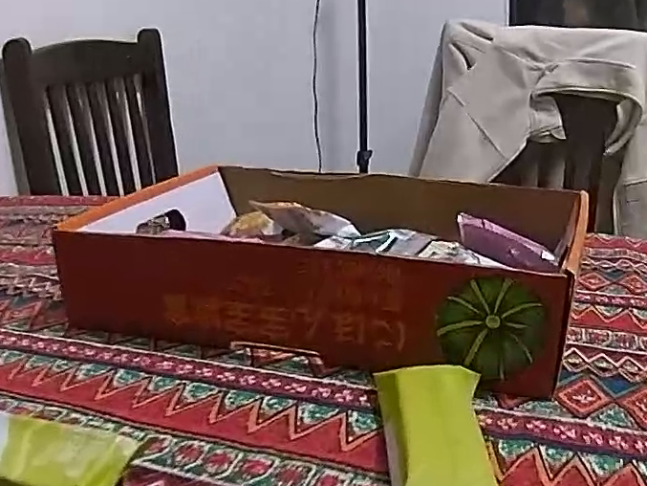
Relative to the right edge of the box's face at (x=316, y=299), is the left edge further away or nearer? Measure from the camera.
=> further away
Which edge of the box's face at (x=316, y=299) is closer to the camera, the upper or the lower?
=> upper
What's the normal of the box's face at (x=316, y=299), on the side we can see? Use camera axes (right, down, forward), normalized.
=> [-0.37, 0.30, -0.88]
